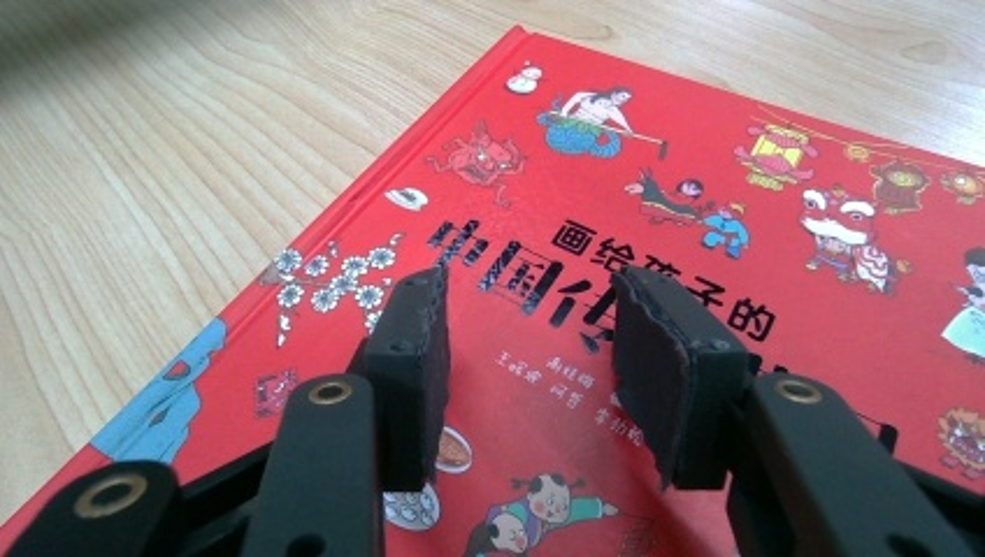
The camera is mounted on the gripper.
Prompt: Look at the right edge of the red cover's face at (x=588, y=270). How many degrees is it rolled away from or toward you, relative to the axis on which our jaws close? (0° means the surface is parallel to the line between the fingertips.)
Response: 5° toward

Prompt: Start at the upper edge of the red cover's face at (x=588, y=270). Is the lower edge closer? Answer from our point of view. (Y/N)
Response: Y

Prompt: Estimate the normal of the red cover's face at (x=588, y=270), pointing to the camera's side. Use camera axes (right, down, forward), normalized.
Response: x=-0.08, y=-0.53, z=-0.84

